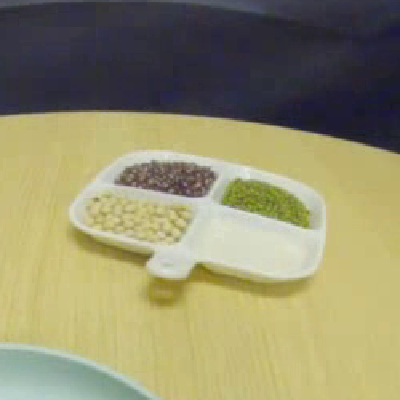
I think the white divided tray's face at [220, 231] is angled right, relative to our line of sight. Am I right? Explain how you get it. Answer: Normal (right, down, forward): (0.15, -0.87, -0.48)
Result: yep
